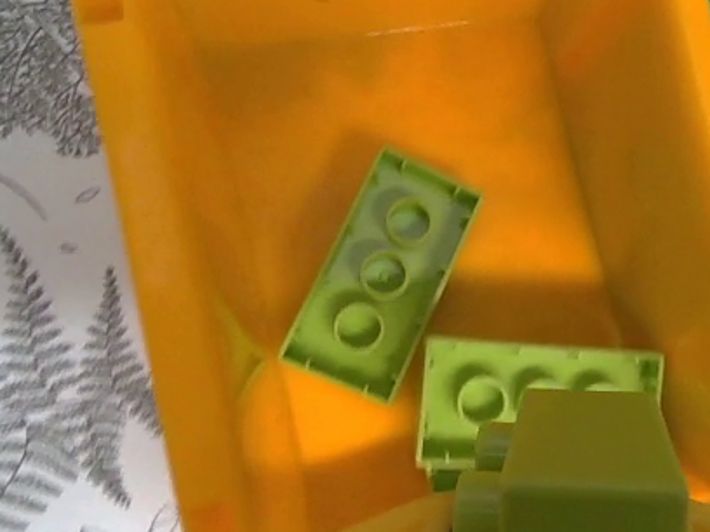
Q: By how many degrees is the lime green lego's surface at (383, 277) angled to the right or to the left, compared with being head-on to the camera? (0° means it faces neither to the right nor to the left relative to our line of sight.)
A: 1° to the left
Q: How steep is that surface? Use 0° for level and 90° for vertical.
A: 4°
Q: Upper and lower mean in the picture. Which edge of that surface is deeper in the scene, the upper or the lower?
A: the upper edge
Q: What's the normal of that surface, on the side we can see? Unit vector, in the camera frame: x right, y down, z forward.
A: (-0.06, -0.18, -0.98)
